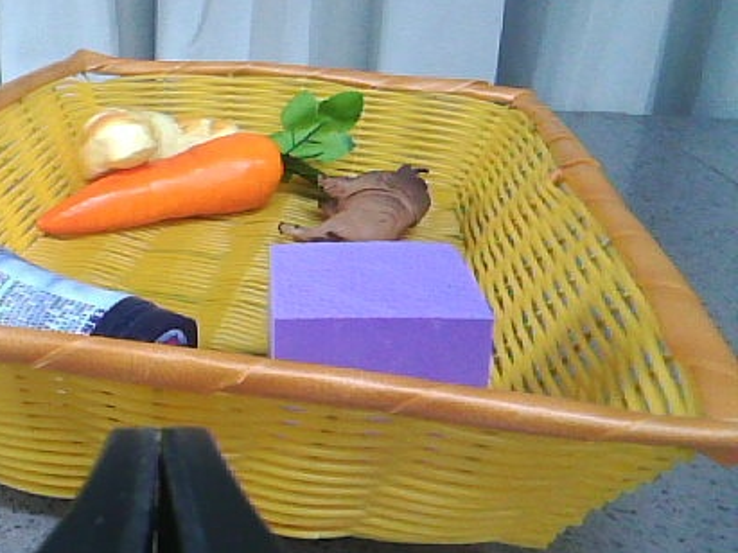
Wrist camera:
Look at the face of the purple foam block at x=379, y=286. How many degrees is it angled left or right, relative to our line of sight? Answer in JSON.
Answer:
{"direction": "right", "degrees": 6}
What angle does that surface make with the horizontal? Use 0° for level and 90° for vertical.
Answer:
7°
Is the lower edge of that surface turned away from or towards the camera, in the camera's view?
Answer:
towards
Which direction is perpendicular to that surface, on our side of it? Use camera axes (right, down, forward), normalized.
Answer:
x=0.03, y=-0.92, z=-0.40
